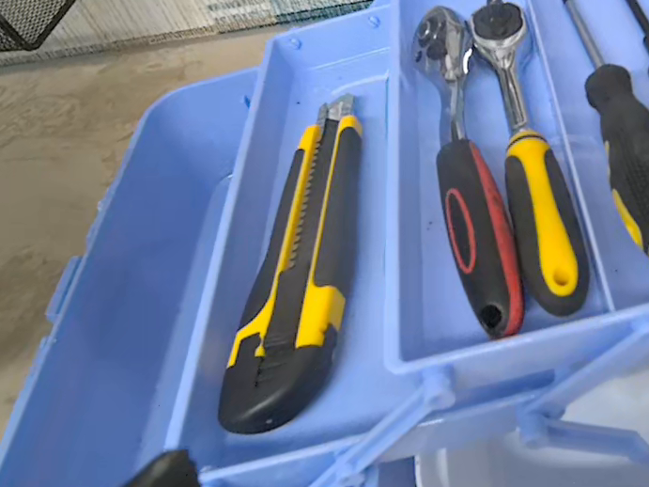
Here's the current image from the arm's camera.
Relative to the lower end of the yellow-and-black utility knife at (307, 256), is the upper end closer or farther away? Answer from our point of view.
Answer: farther away
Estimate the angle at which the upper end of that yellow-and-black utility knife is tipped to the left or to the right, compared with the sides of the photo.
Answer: to the right by 13°
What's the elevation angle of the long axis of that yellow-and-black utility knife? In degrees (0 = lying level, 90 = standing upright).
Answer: 2°
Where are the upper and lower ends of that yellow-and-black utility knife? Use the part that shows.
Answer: (344, 94) and (266, 438)
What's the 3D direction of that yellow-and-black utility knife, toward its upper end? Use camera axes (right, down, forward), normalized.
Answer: x=0.15, y=-0.77, z=0.62
